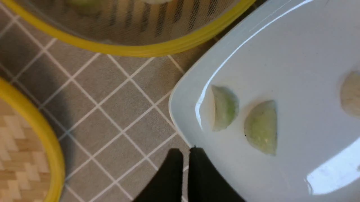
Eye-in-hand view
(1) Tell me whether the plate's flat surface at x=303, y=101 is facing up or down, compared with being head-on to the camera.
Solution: down
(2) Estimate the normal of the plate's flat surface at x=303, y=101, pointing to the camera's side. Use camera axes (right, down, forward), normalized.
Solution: x=-0.01, y=0.19, z=-0.98
